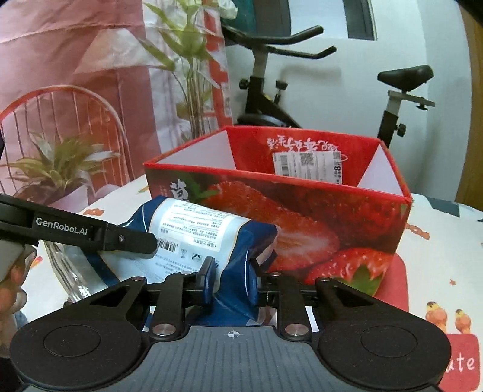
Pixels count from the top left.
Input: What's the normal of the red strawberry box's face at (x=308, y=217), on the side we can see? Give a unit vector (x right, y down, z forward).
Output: x=-0.45, y=0.44, z=-0.78
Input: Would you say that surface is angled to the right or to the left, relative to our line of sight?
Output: left
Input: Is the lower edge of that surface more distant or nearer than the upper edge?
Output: more distant
